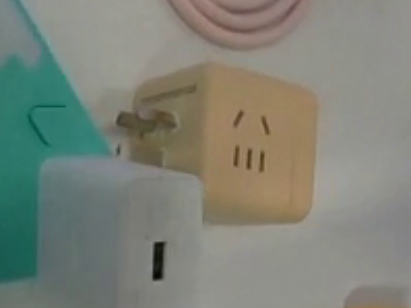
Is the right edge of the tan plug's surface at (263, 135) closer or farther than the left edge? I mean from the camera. Farther.
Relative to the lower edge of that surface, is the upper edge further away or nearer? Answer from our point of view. Further away.
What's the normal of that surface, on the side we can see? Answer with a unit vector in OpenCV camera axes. (0.58, -0.10, -0.81)
